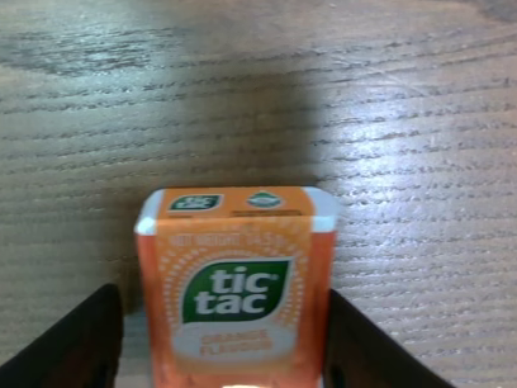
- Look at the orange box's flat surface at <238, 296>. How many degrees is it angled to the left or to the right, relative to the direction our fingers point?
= to the right by 4 deg
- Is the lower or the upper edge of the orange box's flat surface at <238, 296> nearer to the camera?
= the upper edge
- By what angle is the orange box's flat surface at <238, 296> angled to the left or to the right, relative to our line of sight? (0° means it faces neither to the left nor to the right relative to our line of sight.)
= to the right by 4 deg
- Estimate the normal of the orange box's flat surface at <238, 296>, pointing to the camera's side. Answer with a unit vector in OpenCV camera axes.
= x=0.10, y=0.36, z=-0.93
